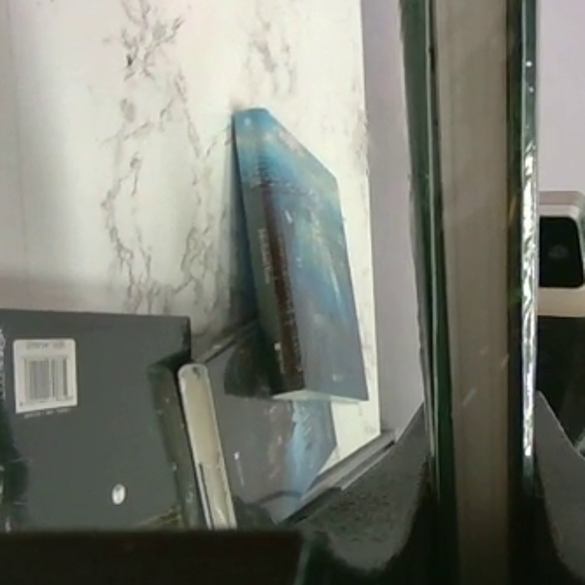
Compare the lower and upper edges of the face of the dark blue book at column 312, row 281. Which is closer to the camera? The lower edge.
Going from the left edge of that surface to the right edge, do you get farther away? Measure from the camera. Yes.
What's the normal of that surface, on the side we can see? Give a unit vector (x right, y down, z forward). x=0.90, y=-0.22, z=-0.38
